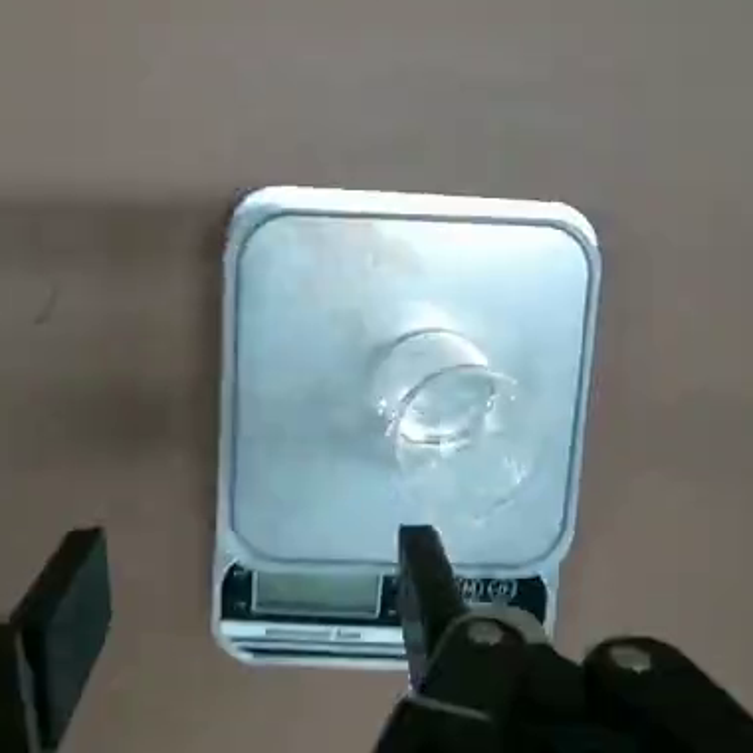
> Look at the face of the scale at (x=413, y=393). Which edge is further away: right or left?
Right.
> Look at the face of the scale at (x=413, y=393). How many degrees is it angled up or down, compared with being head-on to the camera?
18 degrees down.
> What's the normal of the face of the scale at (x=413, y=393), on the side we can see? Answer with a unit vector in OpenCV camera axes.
[0.12, 0.28, -0.95]
